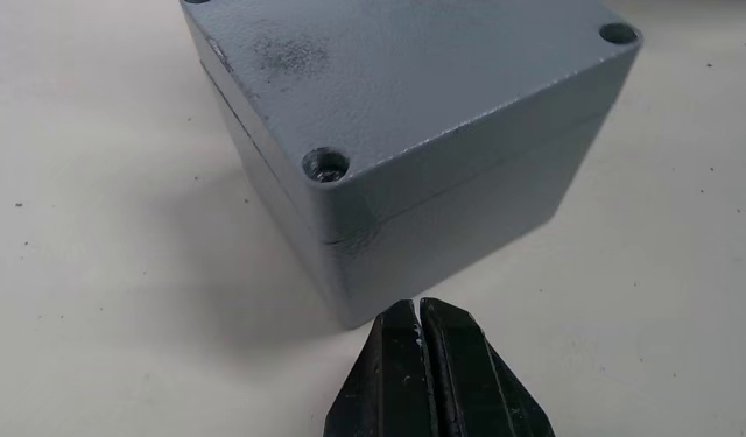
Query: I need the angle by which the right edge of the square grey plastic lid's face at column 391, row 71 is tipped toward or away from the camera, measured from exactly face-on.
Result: 2° toward.
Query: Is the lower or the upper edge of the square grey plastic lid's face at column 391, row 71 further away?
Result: Upper.
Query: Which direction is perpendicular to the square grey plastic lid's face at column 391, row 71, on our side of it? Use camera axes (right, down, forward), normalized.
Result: [-0.05, -0.58, -0.81]
